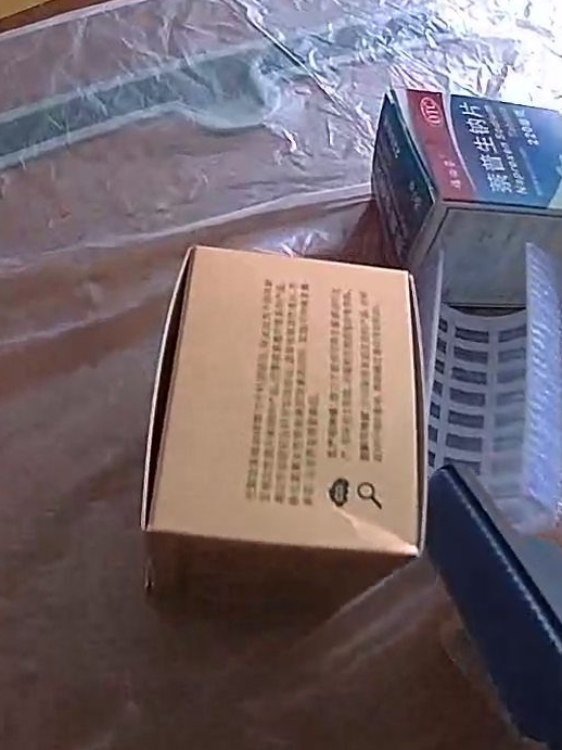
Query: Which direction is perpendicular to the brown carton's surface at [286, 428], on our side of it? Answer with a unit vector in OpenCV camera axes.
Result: (0.15, -0.46, -0.87)
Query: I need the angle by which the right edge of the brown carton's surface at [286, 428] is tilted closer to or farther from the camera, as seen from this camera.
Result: 10° farther
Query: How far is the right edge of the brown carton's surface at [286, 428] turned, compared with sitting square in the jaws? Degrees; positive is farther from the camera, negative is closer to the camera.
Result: 1
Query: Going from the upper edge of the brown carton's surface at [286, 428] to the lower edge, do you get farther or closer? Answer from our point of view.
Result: closer
